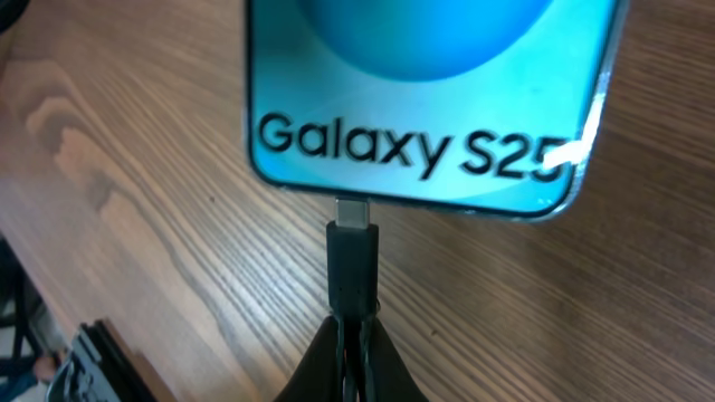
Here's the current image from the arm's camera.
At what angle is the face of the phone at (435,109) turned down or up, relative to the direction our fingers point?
7° up

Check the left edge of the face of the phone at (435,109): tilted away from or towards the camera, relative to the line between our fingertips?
away

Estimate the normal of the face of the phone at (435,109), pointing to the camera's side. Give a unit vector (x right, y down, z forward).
(-0.19, 0.29, -0.94)

